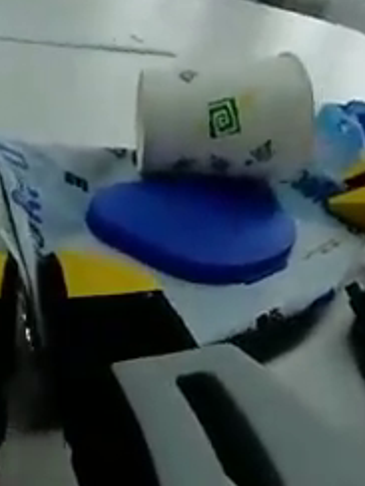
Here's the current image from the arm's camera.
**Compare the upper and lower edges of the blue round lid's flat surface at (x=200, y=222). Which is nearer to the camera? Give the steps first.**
Normal (right, down, forward): (0.33, -0.79, -0.51)
Result: lower

